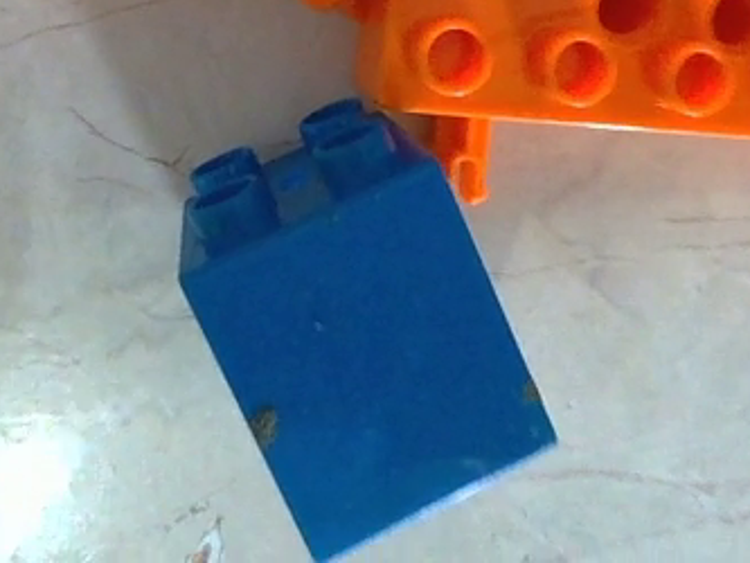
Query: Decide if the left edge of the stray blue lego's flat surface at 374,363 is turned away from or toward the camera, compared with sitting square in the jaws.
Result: toward
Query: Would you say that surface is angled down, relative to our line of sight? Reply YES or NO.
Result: YES
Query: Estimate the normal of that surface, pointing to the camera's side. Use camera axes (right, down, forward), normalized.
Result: x=0.19, y=0.33, z=-0.92
